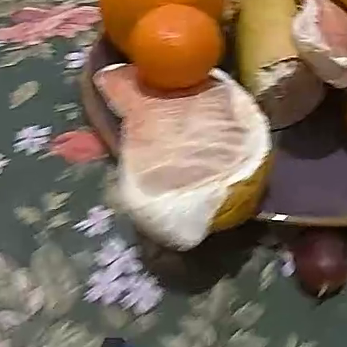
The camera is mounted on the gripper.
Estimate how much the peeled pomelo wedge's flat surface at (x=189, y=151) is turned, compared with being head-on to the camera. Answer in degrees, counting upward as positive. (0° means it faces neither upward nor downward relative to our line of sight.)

56

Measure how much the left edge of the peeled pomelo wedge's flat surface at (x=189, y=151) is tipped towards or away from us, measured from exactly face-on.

away from us by 5 degrees

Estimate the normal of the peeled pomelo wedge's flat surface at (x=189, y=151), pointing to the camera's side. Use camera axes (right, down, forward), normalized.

x=-0.08, y=-0.80, z=-0.60

